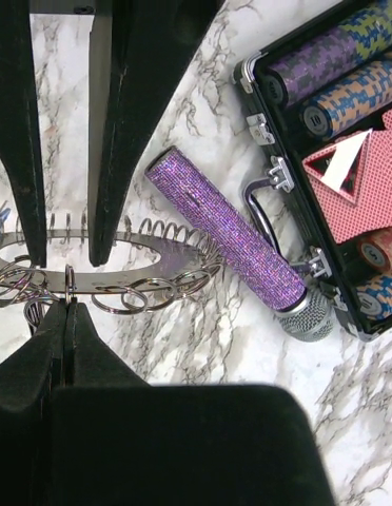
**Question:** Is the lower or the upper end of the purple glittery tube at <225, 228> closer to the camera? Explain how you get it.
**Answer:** Ends: lower <294, 306>; upper <160, 156>
Axis, upper to lower (right, down, forward): (0.63, 0.69, 0.37)
Result: upper

